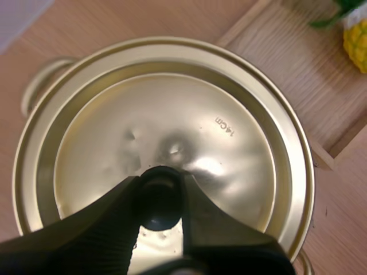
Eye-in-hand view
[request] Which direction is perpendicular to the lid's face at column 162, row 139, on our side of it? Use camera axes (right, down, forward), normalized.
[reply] x=-0.01, y=0.05, z=-1.00
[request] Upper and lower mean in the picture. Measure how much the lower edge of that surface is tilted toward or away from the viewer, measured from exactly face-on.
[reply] away from the viewer by 3 degrees
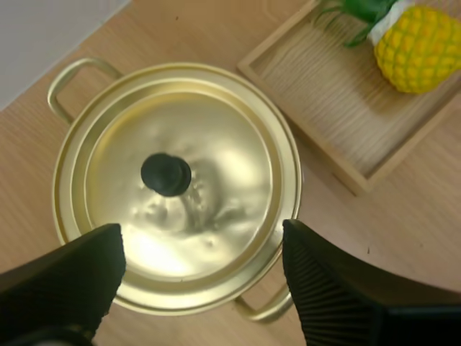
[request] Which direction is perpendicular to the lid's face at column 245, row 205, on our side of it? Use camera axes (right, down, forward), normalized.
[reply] x=-0.07, y=-0.17, z=-0.98
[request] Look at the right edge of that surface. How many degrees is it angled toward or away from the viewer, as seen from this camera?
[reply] toward the viewer by 1 degree
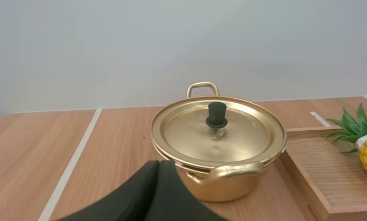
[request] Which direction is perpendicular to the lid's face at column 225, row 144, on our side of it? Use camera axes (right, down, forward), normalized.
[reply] x=-0.02, y=-0.87, z=-0.49
